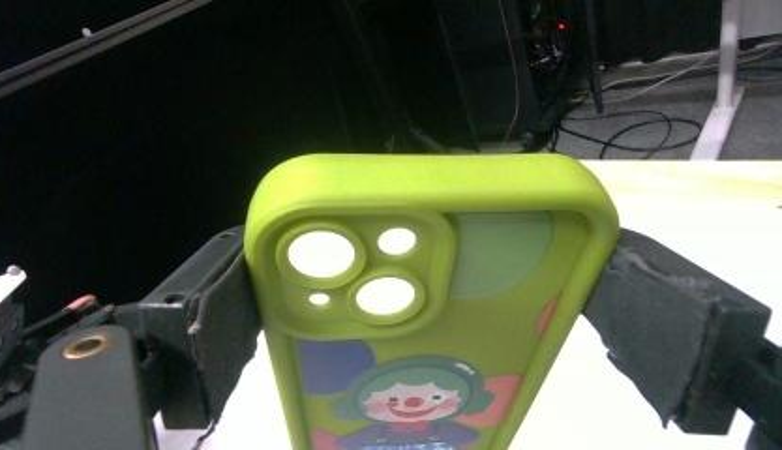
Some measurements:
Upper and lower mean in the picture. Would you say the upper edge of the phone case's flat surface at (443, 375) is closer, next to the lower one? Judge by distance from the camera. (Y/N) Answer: Y
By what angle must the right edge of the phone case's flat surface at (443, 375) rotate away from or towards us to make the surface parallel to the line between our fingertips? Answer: turn it towards us by 4°
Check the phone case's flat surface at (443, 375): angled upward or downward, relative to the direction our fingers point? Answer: down
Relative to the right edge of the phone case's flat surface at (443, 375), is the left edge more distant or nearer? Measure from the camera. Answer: nearer
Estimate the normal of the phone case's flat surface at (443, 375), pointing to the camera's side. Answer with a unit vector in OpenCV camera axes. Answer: (0.08, 0.57, -0.82)
